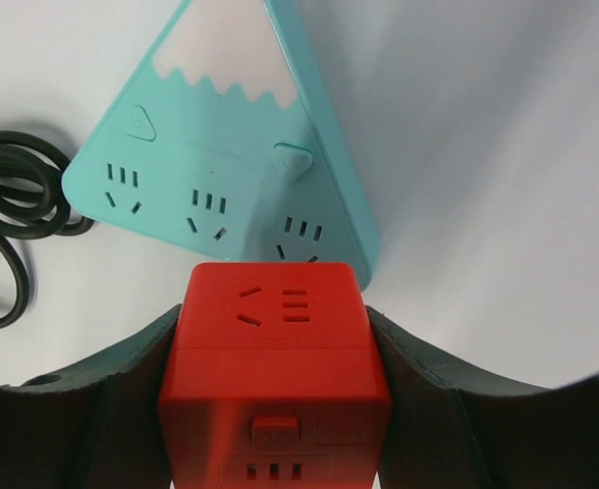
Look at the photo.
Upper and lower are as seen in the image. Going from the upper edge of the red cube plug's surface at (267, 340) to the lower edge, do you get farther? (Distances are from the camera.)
Nope

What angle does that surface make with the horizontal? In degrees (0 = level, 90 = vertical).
74 degrees

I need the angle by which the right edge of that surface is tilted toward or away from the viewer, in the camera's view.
0 degrees

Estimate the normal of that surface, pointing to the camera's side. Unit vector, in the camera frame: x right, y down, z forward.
(0.05, -0.79, -0.62)

